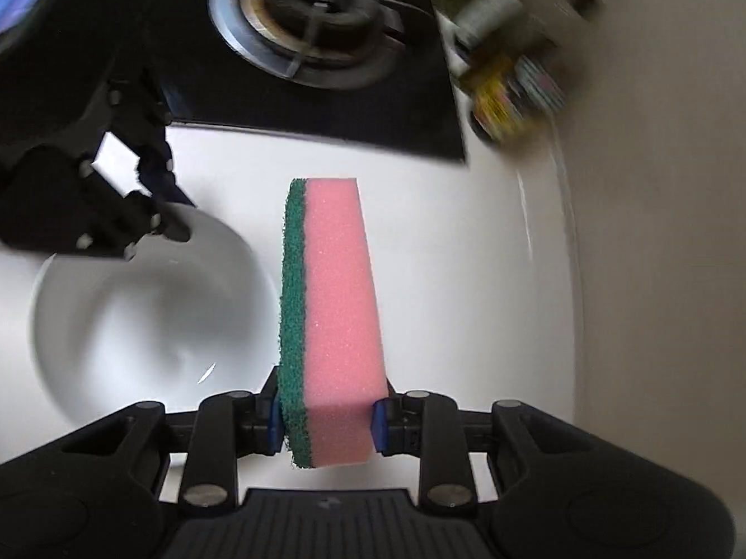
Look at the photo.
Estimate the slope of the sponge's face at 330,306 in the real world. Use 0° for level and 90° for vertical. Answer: 35 degrees
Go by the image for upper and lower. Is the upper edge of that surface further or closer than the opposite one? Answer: further
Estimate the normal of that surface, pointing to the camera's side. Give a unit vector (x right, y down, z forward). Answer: (0.11, -0.59, -0.80)
